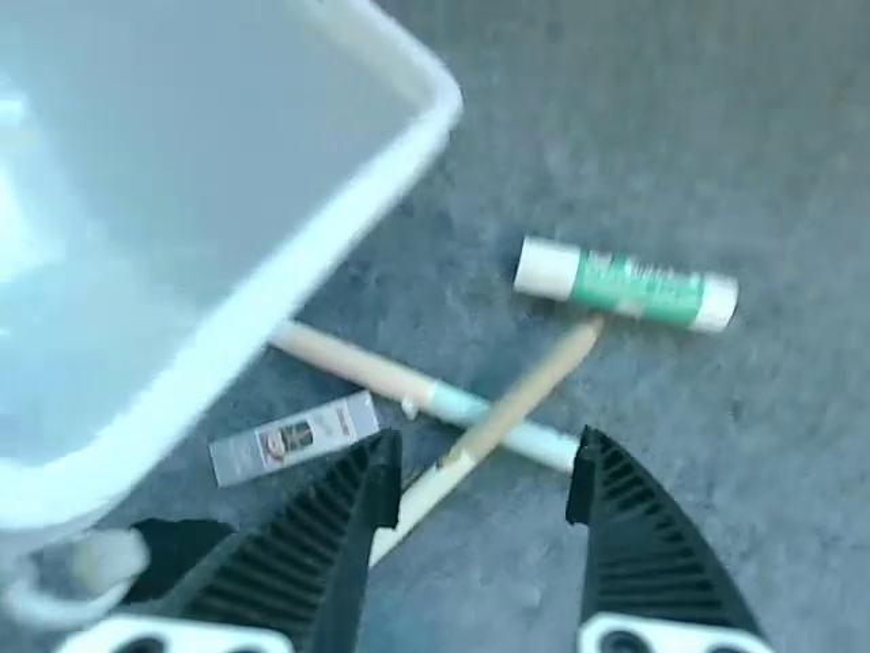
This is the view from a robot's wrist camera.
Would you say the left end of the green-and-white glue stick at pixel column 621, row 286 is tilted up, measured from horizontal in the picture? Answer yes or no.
Yes.

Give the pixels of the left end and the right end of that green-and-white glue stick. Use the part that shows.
column 518, row 262 and column 733, row 312

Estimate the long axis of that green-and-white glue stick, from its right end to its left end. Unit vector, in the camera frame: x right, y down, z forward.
(-0.97, -0.23, 0.03)

